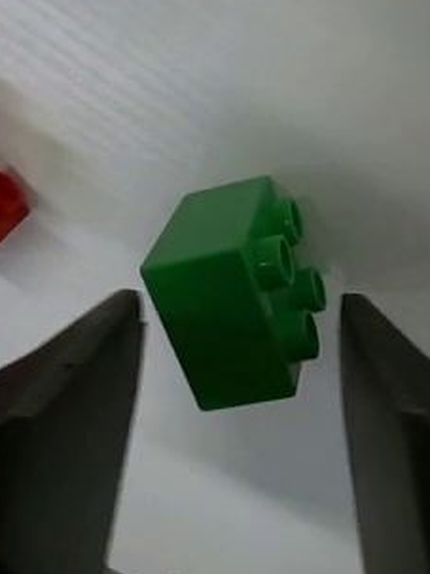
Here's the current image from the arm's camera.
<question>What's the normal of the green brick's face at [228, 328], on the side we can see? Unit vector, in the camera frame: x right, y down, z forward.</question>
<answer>[-0.19, 0.51, -0.84]</answer>
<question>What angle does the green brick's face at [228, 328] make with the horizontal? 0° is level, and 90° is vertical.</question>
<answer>2 degrees</answer>
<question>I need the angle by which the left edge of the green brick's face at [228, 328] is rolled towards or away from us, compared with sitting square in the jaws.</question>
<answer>7 degrees away from us</answer>
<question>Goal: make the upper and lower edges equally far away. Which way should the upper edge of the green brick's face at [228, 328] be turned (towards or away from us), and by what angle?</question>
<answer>Turn it 35 degrees away from us</answer>
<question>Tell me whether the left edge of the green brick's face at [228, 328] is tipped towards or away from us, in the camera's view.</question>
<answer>Away from us</answer>
